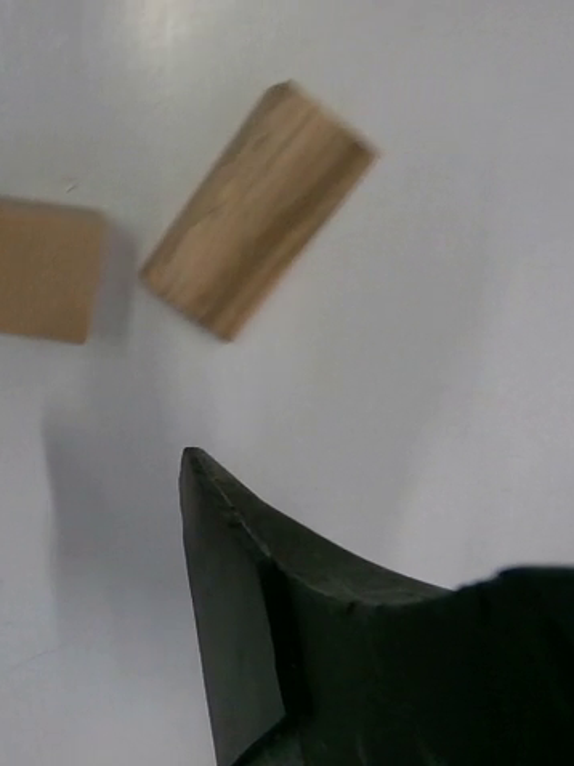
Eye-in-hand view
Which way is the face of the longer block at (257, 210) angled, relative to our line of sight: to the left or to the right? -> to the right
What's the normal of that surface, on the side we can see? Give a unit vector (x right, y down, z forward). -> (0.27, 0.37, -0.89)
